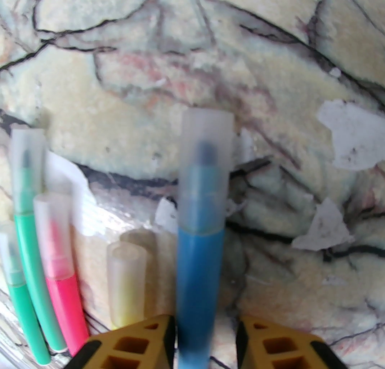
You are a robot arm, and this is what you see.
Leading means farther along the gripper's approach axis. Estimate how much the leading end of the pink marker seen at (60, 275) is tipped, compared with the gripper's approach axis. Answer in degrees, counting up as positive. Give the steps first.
Ends: upper (51, 192); lower (83, 354)
Axis, lower to upper (right, down, forward): [0.09, -0.98, -0.16]
Fingers: [0.05, -0.45, 0.89]
Result: 72

